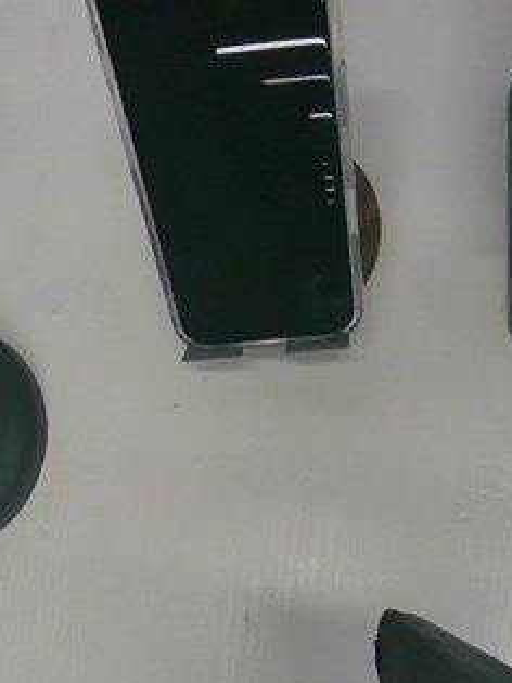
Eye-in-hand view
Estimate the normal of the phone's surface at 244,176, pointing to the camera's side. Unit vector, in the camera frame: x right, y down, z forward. [-0.10, 0.58, -0.81]
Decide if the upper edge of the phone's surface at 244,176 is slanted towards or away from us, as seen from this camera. Towards us
